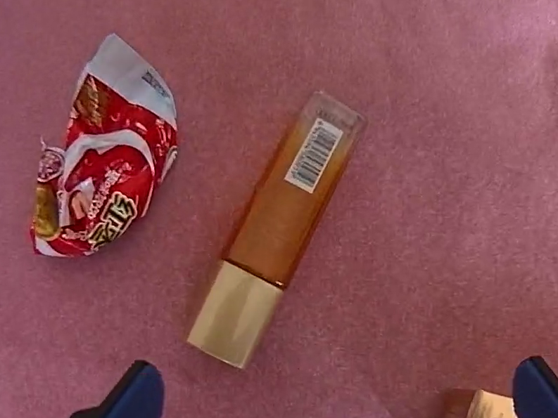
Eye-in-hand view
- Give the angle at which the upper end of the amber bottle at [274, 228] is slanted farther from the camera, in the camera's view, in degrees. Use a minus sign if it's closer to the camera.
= 11
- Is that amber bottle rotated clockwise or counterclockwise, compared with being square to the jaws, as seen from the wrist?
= CW.
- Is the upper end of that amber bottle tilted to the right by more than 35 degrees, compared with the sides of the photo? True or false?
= False.
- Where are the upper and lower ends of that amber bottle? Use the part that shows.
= [338, 100] and [214, 359]
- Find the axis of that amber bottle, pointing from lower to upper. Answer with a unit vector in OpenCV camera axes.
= x=0.43, y=-0.88, z=0.21
